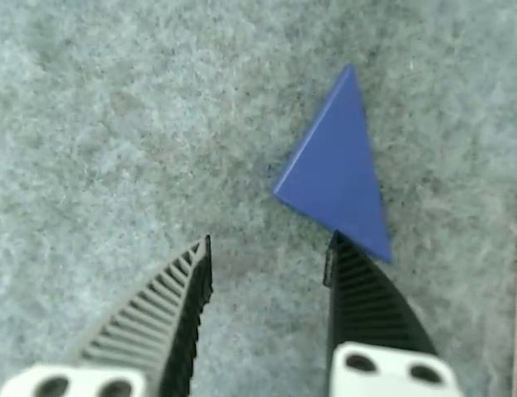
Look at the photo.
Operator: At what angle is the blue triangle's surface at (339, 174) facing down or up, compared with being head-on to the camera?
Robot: 6 degrees down
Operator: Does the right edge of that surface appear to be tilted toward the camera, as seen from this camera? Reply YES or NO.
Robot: NO
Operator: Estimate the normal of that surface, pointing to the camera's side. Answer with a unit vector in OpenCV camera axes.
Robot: x=0.07, y=0.15, z=-0.99
